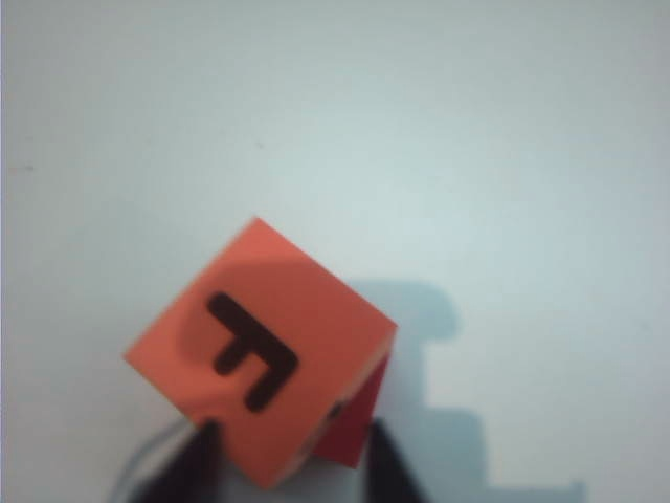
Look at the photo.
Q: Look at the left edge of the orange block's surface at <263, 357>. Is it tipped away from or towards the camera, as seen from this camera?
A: Away
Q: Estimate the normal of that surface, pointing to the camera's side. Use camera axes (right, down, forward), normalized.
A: (-0.09, -0.31, -0.95)
